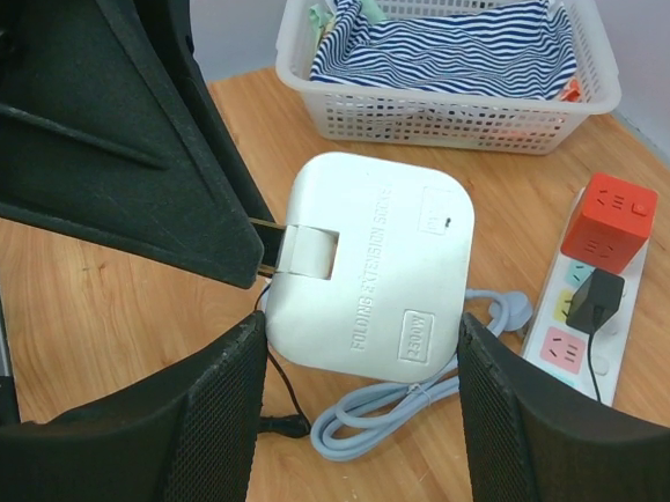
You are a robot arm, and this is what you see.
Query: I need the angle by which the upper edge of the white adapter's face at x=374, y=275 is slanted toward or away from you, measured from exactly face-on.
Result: Away by 15 deg.
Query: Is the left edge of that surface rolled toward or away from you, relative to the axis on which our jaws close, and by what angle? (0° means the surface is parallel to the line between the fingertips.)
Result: Toward by 4 deg.
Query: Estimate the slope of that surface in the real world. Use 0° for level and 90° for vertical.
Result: 16 deg.
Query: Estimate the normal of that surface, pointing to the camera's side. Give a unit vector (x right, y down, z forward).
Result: [-0.02, -0.30, -0.95]
